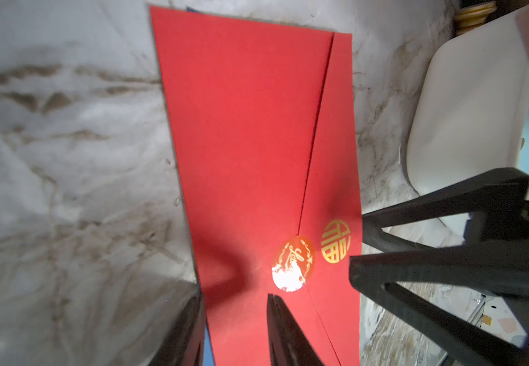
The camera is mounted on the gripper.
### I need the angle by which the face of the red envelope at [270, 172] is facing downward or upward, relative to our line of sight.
4 degrees down

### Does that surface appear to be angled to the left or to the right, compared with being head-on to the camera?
right

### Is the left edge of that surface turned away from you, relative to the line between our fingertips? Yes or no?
no

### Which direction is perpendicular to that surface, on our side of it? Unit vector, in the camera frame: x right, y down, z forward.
[0.58, 0.09, -0.81]

